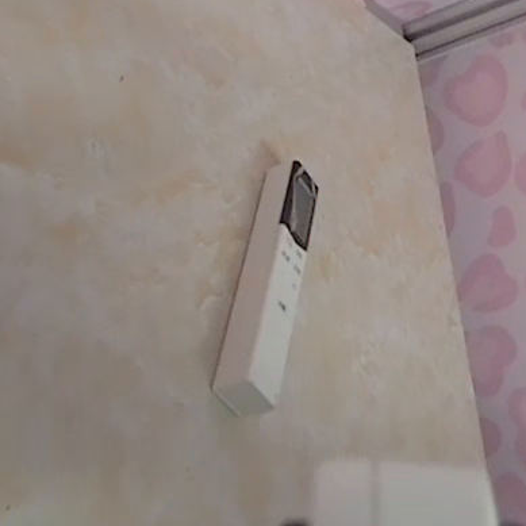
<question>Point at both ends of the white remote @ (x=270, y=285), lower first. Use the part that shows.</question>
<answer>(x=240, y=414) and (x=298, y=163)</answer>
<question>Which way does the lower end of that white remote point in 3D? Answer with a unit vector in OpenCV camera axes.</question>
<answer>x=-0.19, y=0.77, z=-0.60</answer>
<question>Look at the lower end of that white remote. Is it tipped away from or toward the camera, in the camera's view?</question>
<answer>toward the camera</answer>
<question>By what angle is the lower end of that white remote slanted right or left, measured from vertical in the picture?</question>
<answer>13° left</answer>
